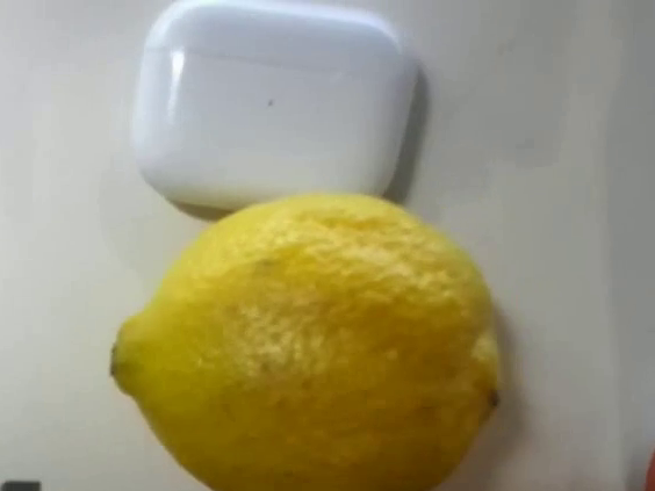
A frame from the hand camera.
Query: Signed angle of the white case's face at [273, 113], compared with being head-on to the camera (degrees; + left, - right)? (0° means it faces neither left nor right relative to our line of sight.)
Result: -4
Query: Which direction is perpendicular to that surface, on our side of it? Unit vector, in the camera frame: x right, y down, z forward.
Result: x=0.14, y=-0.06, z=-0.99
